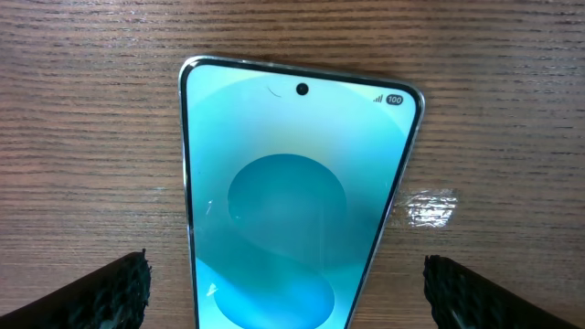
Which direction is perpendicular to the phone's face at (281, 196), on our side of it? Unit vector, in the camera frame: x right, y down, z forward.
[-0.03, 0.48, -0.88]
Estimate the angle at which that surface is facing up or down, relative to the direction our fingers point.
down by 2°
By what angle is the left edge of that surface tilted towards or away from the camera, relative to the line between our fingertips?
away by 1°
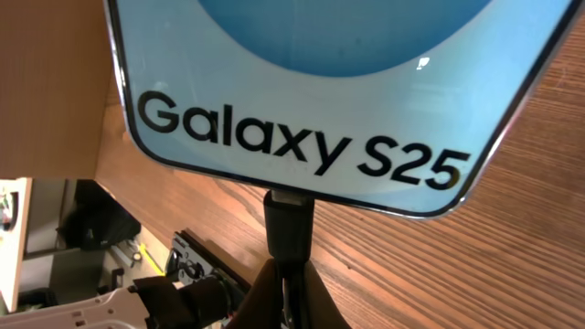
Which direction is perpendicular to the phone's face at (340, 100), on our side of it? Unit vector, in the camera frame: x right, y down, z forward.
[-0.14, 0.47, -0.87]
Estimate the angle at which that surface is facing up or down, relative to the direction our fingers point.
down by 4°
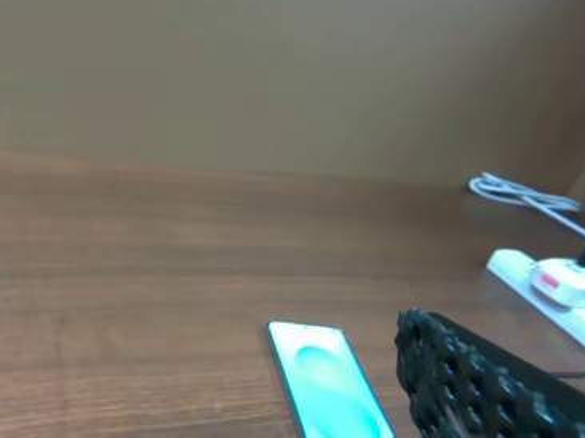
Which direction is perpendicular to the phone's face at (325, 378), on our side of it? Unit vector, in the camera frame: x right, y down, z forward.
[0.31, -0.83, -0.46]
